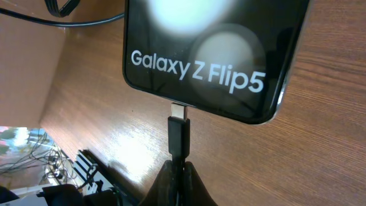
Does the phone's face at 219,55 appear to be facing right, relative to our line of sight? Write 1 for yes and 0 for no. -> 0
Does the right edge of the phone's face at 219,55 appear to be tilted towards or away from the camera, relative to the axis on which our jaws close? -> Towards.
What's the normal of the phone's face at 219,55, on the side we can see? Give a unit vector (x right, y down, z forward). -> (-0.44, 0.14, -0.88)
